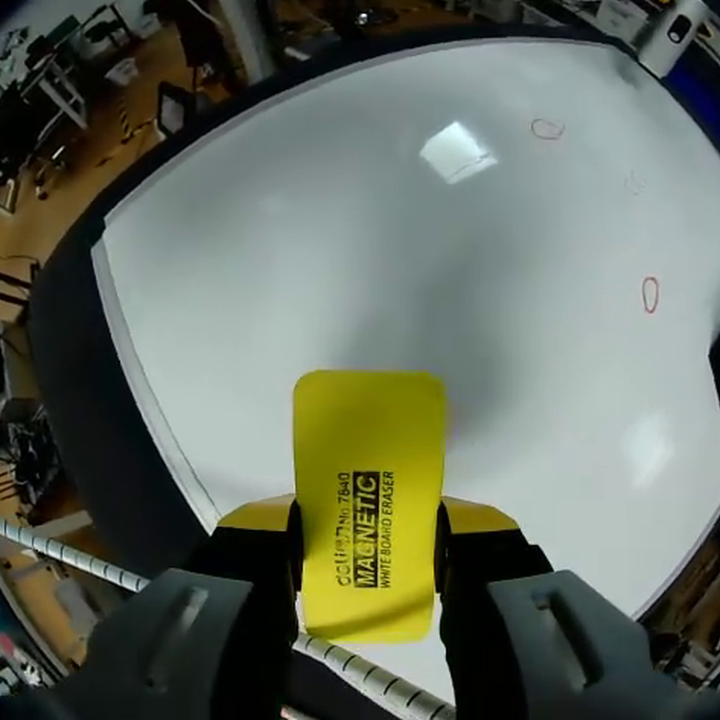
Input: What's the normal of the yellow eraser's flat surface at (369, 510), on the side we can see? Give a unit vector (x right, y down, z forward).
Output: [-0.02, -0.15, -0.99]
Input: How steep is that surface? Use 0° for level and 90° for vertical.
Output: 3 degrees
